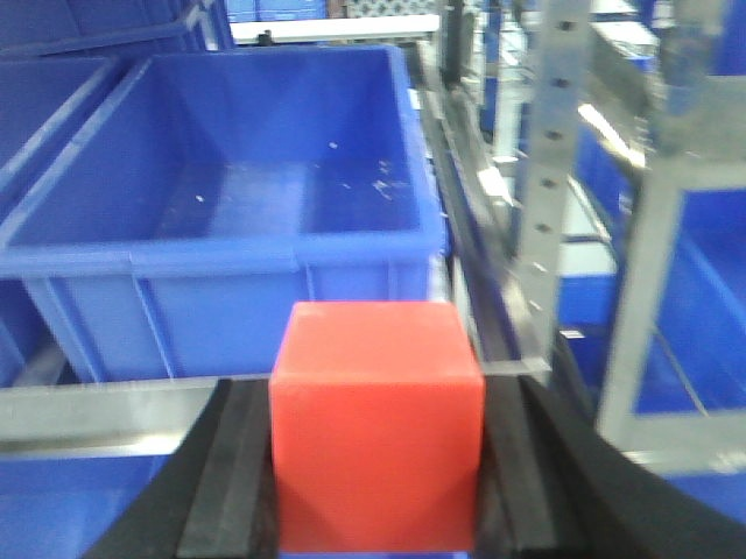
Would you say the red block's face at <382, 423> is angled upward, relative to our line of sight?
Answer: No
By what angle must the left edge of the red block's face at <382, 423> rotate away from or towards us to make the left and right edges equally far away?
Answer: Turn it away from us by 7°
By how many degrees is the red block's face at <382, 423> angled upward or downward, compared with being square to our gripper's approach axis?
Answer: Down by 4°
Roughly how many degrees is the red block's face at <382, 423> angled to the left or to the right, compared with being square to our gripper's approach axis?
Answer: Right by 4°
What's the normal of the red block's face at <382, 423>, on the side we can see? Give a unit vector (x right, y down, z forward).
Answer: x=0.08, y=0.45, z=-0.89
